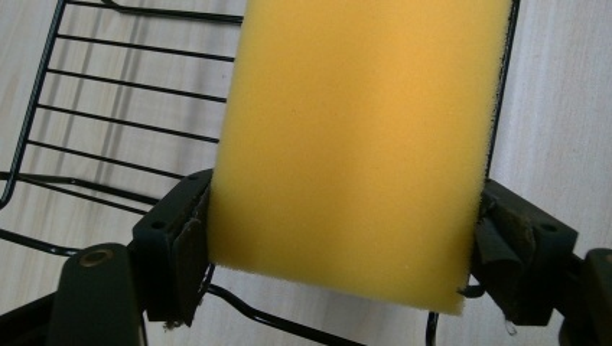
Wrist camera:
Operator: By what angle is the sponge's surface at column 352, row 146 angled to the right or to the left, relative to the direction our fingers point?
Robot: 8 deg to the left.
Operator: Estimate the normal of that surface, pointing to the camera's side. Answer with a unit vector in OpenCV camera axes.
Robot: x=-0.14, y=-0.03, z=-0.99
